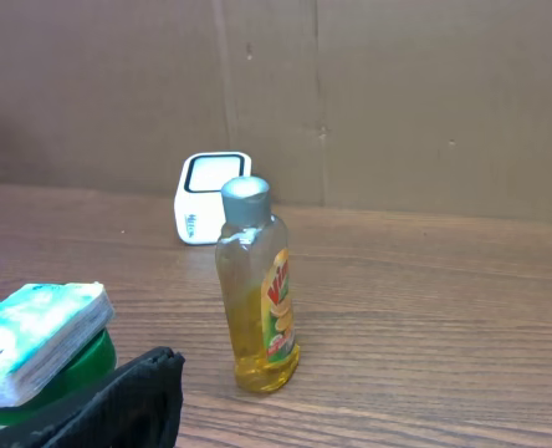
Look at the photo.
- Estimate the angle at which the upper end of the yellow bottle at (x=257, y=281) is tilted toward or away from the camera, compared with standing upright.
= 5° away.
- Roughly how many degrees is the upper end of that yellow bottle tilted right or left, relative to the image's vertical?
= 4° left.
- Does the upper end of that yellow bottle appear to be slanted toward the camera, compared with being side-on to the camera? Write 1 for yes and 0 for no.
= 1
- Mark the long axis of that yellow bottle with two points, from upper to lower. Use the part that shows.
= (x=249, y=176) and (x=265, y=392)
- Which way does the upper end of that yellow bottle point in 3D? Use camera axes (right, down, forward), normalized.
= [-0.04, -0.94, -0.34]
